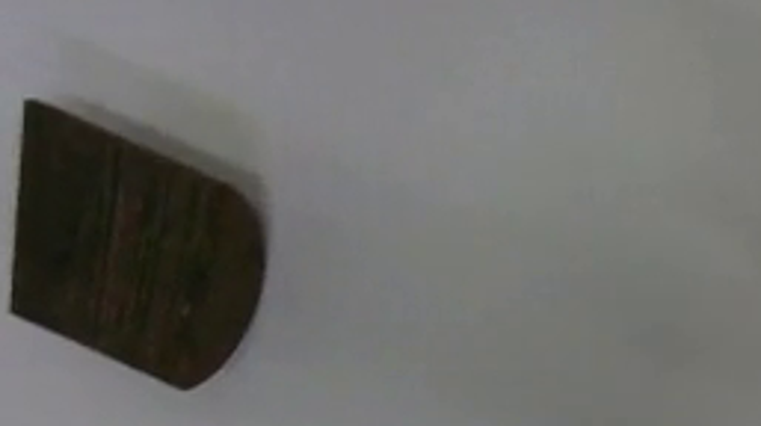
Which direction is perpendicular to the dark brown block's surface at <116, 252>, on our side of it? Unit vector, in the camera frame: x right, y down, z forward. (-0.43, 0.03, -0.90)
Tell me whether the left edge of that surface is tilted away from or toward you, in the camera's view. away from me
